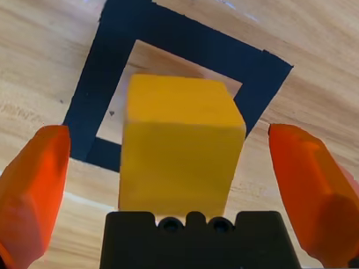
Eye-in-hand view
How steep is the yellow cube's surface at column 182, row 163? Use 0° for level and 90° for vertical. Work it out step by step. Normal (right, down, forward): x=0.06, y=0.50, z=-0.86
Up: x=0.08, y=0.51, z=-0.86
Result: 1 deg.
